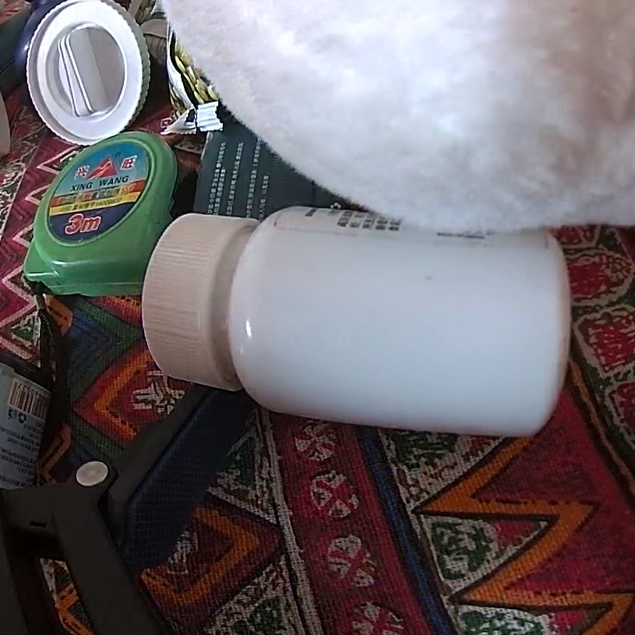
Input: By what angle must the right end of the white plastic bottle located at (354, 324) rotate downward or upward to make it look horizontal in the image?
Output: turn it upward by 7 degrees
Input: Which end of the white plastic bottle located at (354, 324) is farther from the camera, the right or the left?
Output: the left end
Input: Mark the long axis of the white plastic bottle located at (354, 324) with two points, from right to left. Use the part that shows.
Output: (569, 341) and (141, 292)
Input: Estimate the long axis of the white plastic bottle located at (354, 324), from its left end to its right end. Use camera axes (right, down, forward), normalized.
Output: [0.96, 0.11, -0.27]
